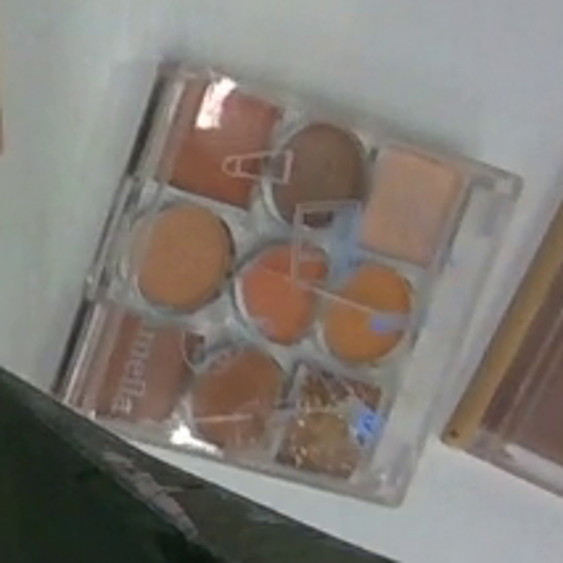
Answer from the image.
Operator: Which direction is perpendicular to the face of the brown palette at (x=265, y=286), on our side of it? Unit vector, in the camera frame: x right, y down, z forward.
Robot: [0.63, 0.16, -0.76]
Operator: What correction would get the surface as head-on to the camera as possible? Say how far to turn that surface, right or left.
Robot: turn it left by 39°
